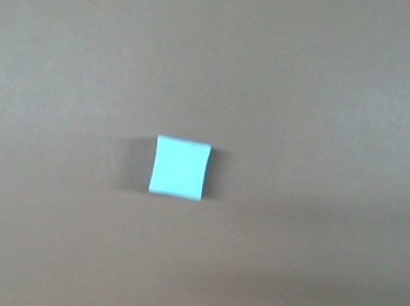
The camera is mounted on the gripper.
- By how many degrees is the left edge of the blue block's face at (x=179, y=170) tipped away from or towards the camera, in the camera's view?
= 2° towards.
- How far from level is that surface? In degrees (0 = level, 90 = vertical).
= 5°.
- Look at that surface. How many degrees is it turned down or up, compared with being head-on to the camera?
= 7° down.
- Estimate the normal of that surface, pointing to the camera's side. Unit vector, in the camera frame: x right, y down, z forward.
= [0.08, 0.09, -0.99]
